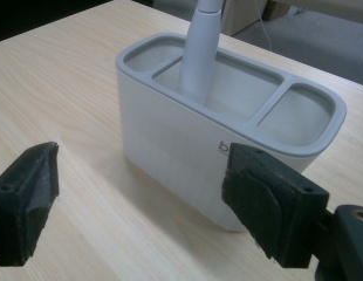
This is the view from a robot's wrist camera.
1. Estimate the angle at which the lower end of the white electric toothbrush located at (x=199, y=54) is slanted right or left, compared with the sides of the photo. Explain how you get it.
Ends: lower (x=190, y=102); upper (x=210, y=0)
Result: 11° left
